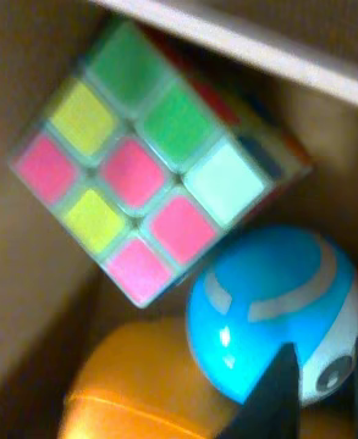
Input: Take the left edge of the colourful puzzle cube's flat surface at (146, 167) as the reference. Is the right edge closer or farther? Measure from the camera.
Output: Closer.
